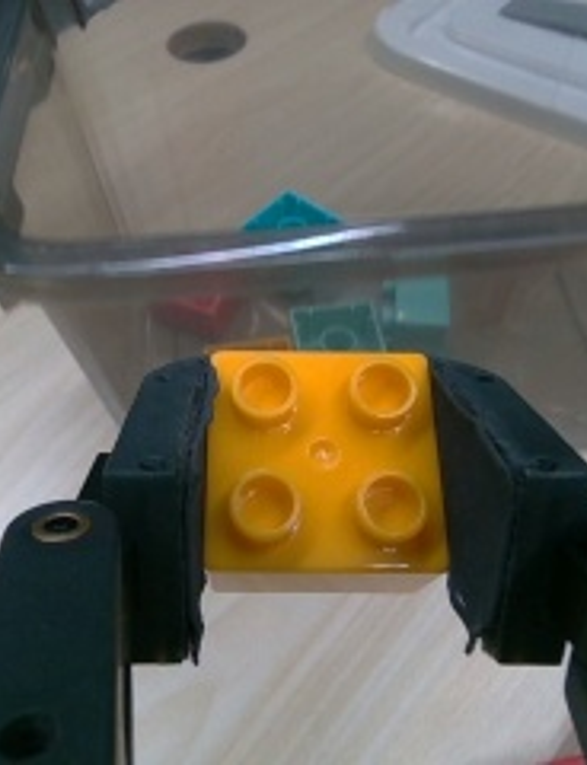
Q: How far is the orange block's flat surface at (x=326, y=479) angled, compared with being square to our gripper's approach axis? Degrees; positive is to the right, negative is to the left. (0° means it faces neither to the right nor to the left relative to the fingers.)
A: 2
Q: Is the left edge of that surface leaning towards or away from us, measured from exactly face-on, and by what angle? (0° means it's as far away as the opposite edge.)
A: Towards us by 7°.
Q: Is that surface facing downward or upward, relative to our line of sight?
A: Upward.
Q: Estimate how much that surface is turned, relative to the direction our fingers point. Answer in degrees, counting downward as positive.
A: -45
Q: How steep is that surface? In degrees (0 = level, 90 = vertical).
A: 9°.
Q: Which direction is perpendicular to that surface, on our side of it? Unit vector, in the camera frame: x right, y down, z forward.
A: x=0.07, y=-0.47, z=-0.88
